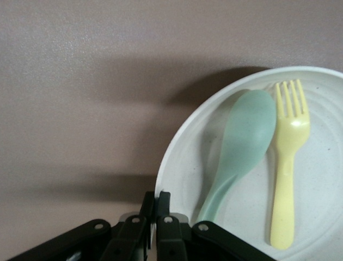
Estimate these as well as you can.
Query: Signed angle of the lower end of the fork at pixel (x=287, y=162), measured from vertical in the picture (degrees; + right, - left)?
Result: -5
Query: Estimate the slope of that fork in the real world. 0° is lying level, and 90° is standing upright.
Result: 1°
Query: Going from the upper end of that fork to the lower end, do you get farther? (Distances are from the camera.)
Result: Yes
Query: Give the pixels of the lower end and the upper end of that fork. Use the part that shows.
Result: (x=279, y=249) and (x=293, y=79)
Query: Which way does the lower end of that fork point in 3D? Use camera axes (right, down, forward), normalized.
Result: (0.10, 0.95, 0.30)
